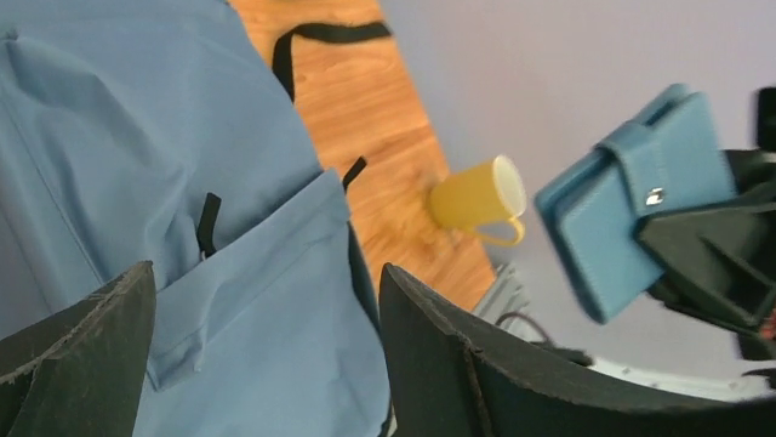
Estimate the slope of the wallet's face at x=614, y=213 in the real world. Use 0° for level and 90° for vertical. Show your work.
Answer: Normal (right, down, forward): (0.48, 0.19, -0.86)
Up: (0.81, -0.26, -0.52)
Result: 38 deg
